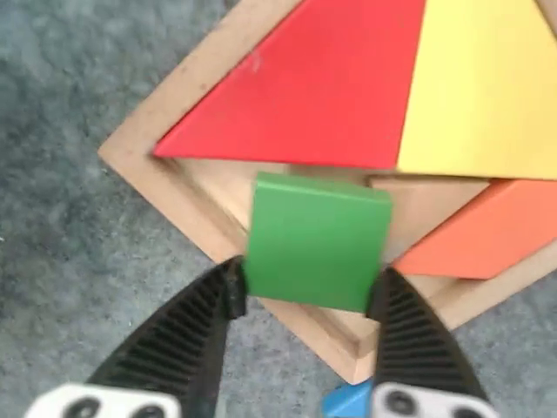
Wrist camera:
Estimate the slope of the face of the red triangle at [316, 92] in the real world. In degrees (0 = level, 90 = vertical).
3°
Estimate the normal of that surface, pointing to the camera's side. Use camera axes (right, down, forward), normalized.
x=-0.02, y=0.36, z=-0.93
